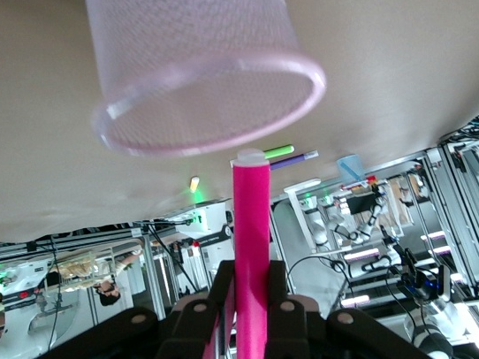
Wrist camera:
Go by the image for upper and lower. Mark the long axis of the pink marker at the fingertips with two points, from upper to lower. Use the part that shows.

<251, 148> and <251, 358>

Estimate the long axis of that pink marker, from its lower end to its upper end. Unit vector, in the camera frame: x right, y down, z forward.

x=-0.01, y=-0.97, z=-0.23

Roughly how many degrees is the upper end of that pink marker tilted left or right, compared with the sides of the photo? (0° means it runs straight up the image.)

0 deg.

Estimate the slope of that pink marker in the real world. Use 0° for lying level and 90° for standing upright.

64 deg.

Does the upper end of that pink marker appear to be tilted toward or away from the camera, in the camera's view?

Toward.

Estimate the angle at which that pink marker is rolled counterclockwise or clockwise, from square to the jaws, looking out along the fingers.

Clockwise by 2 deg.

